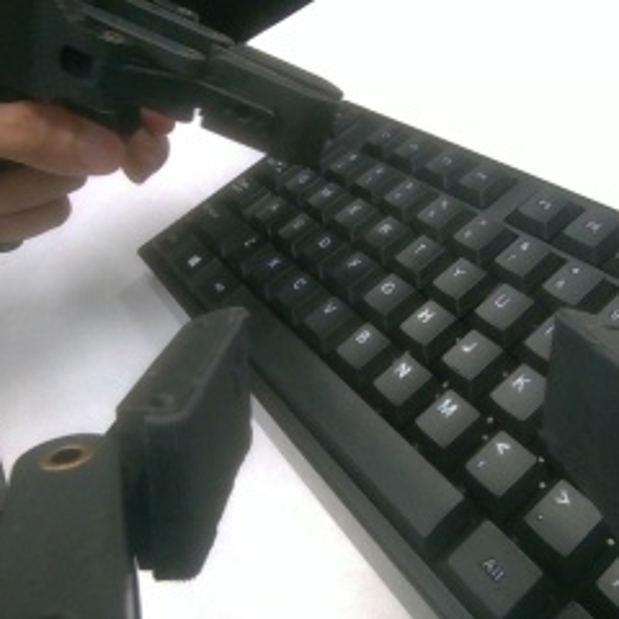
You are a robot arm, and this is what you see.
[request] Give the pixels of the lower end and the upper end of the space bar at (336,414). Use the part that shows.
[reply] (450,537) and (230,300)
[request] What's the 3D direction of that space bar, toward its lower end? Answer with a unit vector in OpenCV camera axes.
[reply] [0.53, 0.48, -0.70]
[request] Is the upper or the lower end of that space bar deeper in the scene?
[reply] upper
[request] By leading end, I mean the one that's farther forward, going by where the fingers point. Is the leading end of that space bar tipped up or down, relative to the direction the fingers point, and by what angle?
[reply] up by 18 deg
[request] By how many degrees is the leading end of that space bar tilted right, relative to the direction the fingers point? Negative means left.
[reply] -36
